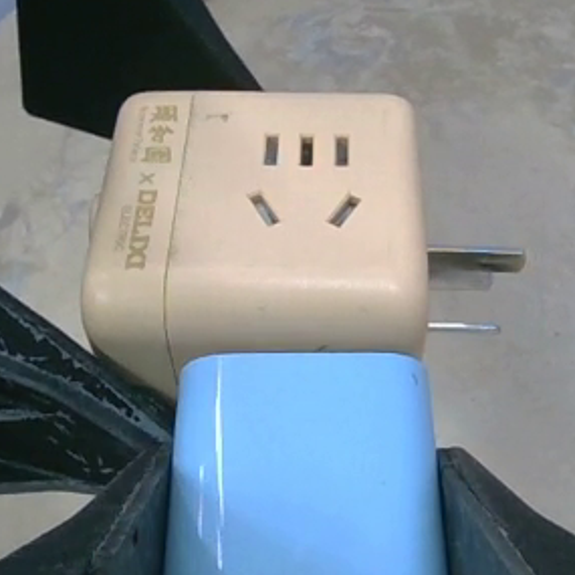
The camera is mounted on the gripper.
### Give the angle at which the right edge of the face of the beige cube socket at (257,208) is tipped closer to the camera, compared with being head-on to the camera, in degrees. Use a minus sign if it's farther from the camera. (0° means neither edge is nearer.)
4

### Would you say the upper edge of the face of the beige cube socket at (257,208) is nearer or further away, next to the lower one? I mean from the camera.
further away

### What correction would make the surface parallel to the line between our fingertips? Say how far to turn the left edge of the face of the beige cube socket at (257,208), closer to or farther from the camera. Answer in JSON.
{"turn": "none", "degrees": 0}

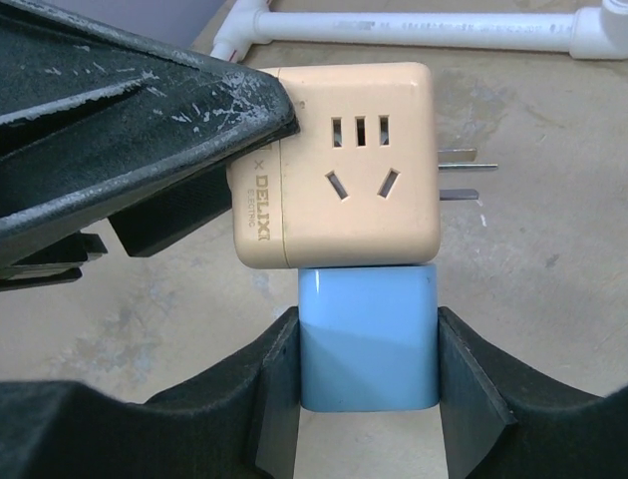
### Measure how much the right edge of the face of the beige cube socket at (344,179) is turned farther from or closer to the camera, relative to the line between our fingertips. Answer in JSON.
{"direction": "farther", "degrees": 2}

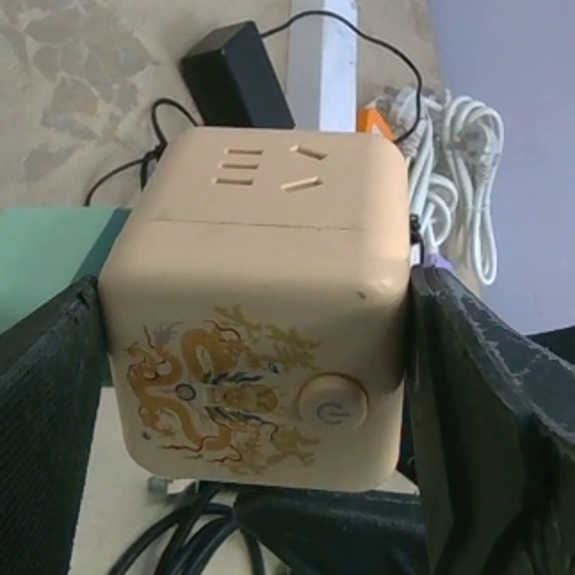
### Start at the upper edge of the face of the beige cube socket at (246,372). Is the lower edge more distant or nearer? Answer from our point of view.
more distant

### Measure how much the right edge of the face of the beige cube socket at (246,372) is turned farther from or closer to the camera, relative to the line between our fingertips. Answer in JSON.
{"direction": "closer", "degrees": 5}

